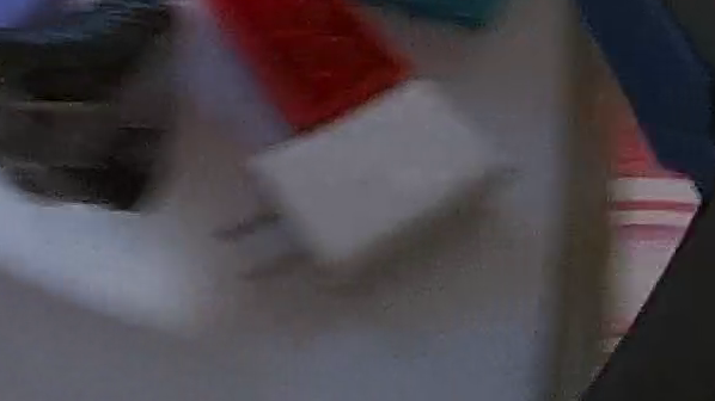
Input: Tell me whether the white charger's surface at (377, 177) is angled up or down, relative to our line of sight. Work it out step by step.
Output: Normal (right, down, forward): x=0.06, y=-0.40, z=-0.91
Result: up
